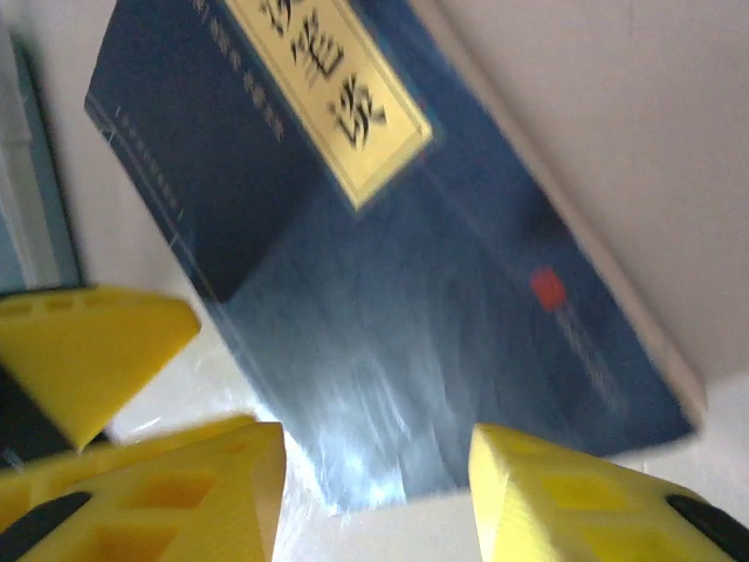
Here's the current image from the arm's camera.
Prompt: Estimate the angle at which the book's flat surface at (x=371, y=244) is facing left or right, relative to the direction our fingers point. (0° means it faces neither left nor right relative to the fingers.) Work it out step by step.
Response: Normal (right, down, forward): x=-0.60, y=0.29, z=-0.75
Fingers: x=0.01, y=-0.45, z=0.89
Result: Left by 36°.

